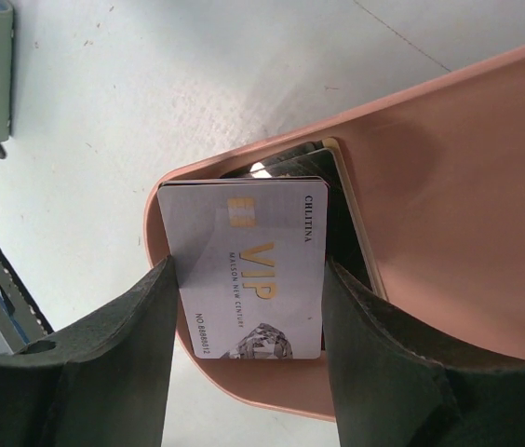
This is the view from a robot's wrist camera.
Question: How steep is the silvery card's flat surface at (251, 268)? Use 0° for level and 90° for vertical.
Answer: 35°

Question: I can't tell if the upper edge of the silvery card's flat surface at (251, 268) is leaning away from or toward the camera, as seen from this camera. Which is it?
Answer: toward

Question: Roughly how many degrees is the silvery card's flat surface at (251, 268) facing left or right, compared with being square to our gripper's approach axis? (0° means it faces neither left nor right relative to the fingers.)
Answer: left by 4°

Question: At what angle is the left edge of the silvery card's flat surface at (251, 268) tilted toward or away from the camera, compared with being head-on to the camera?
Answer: away by 5°

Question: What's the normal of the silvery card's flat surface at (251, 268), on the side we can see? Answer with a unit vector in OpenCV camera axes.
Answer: (-0.05, 0.53, -0.84)

